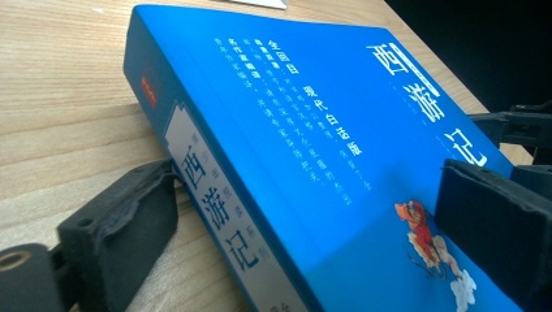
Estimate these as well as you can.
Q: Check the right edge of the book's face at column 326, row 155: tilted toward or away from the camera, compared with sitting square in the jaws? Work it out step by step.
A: Normal (right, down, forward): x=0.46, y=-0.54, z=-0.70
Line between the fingertips: x=1.00, y=0.01, z=0.00
Result: away
